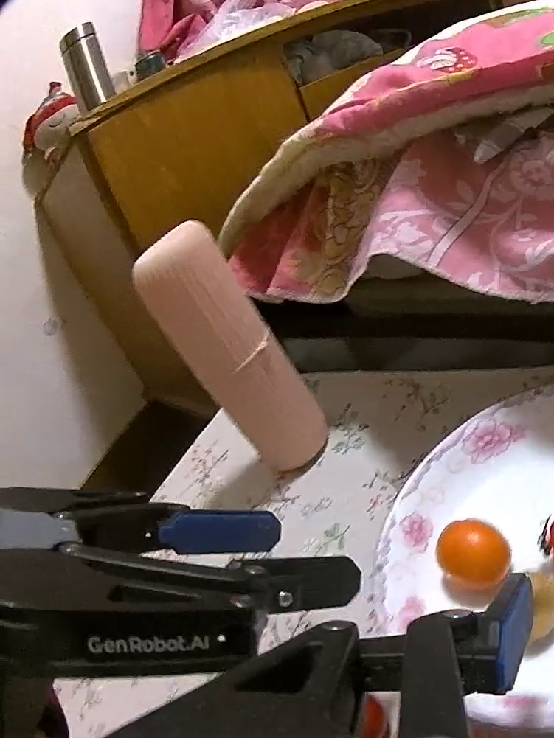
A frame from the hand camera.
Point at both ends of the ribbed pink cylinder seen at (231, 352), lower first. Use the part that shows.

(313, 460) and (159, 239)

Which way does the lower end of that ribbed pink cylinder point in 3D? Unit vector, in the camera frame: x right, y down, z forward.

x=0.55, y=0.74, z=0.39

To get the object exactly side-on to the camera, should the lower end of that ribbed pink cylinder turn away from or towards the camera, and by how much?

turn it towards the camera by 20°

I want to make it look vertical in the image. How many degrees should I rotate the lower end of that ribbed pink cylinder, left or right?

turn it left by 35°

